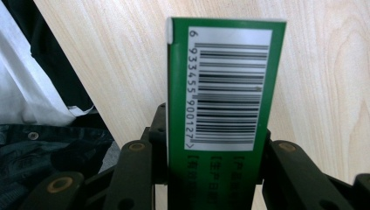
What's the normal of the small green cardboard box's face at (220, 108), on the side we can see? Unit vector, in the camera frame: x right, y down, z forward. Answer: [0.00, 0.33, -0.94]
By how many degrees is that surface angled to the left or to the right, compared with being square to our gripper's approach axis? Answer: 0°.
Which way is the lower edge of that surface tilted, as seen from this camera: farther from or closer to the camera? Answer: Farther.
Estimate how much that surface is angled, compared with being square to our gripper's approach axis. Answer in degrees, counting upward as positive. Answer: -1
